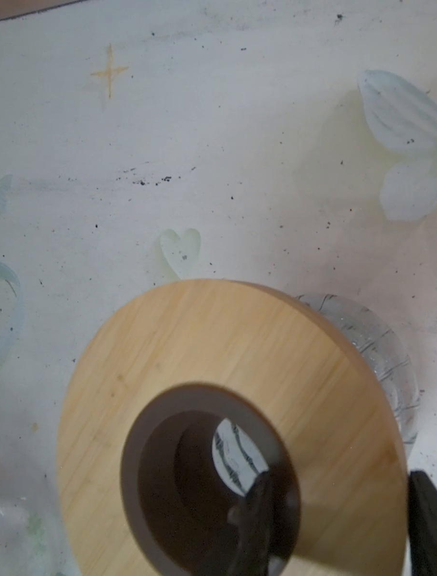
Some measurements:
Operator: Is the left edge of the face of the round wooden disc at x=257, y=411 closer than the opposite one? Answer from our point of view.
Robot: no
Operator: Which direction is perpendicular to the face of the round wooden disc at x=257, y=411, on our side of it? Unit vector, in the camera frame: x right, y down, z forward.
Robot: (-0.57, -0.01, -0.82)
